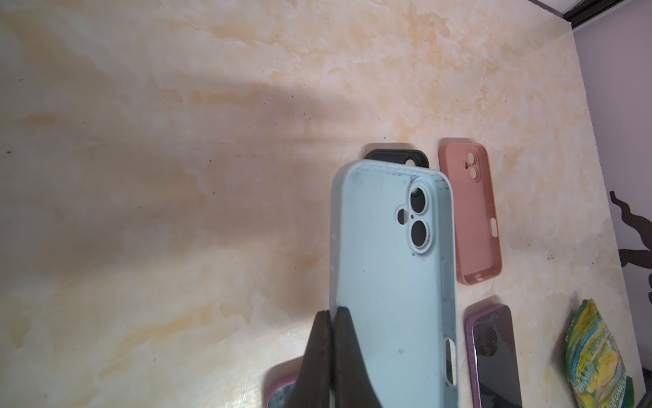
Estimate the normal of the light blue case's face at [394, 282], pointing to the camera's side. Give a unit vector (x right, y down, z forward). x=0.45, y=-0.05, z=-0.89
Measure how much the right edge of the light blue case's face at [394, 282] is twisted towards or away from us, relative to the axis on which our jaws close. Away from us by 27°
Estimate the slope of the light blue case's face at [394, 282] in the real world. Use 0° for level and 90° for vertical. 3°
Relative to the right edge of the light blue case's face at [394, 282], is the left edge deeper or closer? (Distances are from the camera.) Closer
